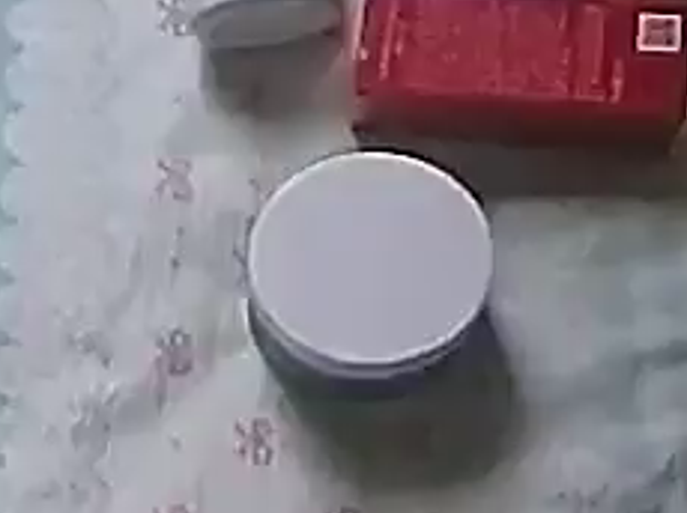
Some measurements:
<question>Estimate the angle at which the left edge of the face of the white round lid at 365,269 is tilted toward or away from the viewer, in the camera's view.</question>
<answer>2 degrees toward the viewer</answer>
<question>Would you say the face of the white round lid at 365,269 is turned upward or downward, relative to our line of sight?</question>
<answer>upward</answer>
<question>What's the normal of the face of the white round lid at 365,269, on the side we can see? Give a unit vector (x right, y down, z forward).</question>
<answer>(0.02, -0.28, -0.96)</answer>
